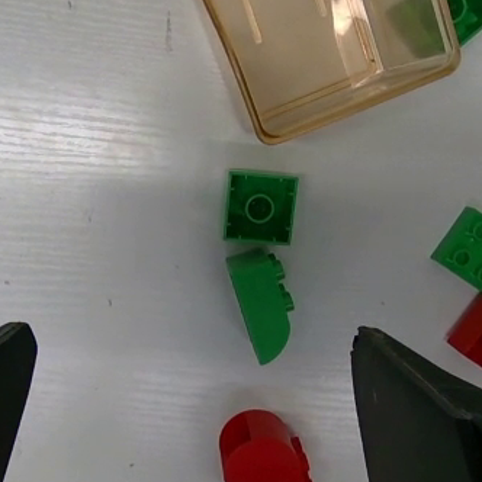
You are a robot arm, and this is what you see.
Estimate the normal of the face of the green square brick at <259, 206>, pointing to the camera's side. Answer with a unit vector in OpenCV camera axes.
[0.07, 0.21, -0.98]

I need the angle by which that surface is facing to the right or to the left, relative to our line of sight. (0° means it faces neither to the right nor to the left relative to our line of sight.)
right by 6°

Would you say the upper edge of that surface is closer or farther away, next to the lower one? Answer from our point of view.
closer

